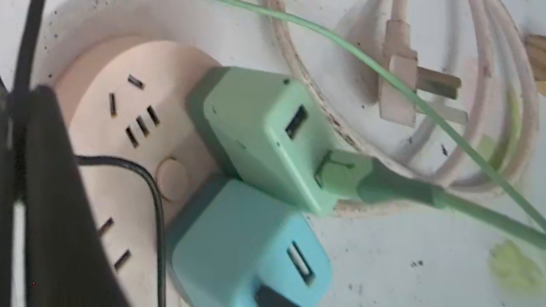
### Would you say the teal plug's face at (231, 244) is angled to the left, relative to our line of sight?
yep

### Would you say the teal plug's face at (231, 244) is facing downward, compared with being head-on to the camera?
nope

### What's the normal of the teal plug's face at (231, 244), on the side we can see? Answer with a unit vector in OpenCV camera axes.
[-0.42, -0.73, -0.53]

